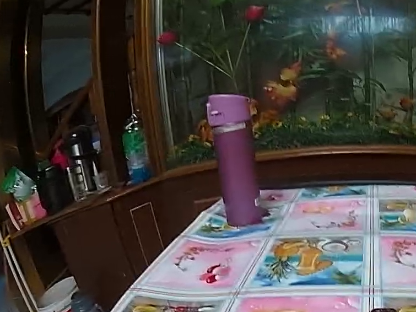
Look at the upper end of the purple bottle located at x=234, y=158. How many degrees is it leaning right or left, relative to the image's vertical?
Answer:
Left by 7 deg
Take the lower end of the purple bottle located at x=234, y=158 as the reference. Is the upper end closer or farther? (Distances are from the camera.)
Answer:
Closer
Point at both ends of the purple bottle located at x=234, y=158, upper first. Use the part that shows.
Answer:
x=228, y=91 and x=244, y=226
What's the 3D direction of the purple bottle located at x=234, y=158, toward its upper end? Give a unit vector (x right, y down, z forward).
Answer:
[-0.19, -0.97, -0.13]
